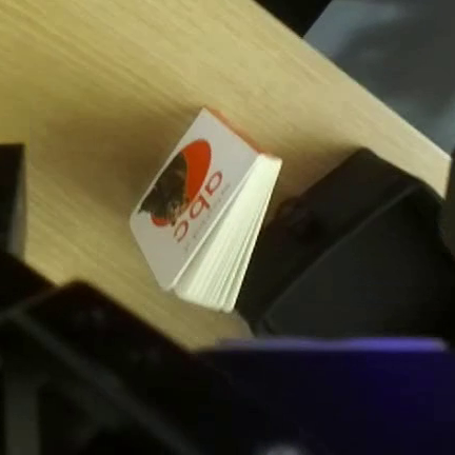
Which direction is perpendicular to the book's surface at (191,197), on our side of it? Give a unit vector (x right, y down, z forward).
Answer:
[-0.77, -0.44, -0.47]
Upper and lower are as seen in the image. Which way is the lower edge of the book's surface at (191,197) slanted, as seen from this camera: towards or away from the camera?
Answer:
towards
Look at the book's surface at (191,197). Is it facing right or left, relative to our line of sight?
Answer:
left
